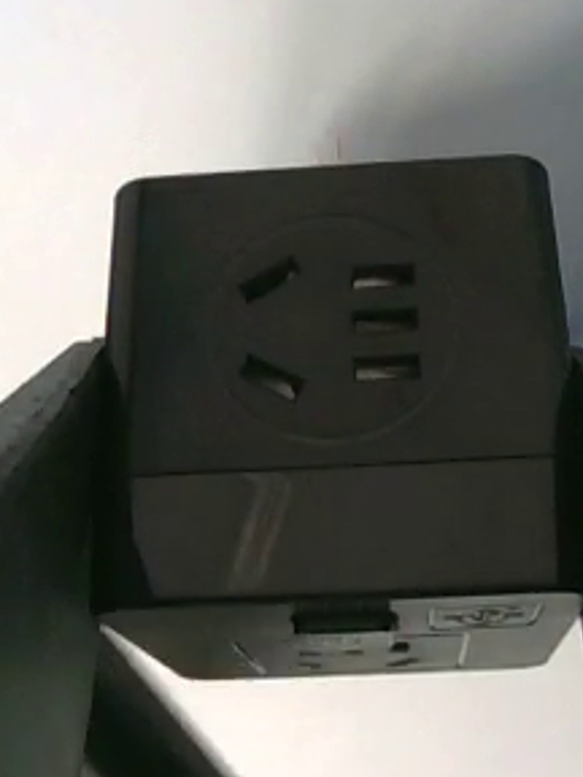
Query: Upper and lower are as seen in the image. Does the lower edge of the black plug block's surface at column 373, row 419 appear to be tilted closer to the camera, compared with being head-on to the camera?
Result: yes
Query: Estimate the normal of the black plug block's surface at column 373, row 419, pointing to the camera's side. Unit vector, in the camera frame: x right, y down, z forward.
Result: x=-0.13, y=-0.32, z=-0.94
